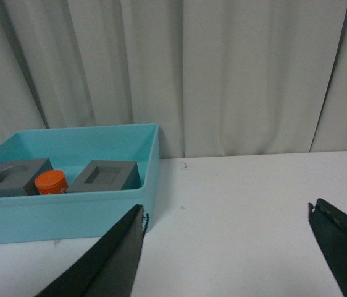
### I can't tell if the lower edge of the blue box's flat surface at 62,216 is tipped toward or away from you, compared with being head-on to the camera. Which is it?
away from me

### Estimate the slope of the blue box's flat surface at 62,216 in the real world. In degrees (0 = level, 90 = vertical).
86°

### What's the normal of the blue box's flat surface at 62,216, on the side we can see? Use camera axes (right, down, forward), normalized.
(0.00, 0.57, -0.82)

